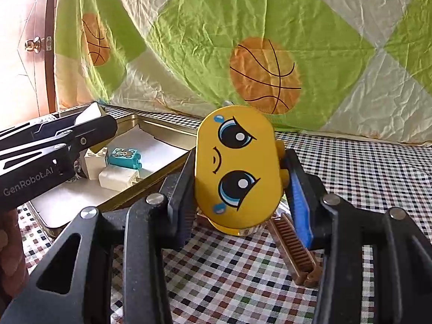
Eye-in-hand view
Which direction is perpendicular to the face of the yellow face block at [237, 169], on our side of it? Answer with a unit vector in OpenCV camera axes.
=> x=-0.10, y=-0.40, z=-0.91
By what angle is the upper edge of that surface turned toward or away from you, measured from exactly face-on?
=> 22 degrees away
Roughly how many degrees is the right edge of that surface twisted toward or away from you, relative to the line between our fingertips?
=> 0 degrees
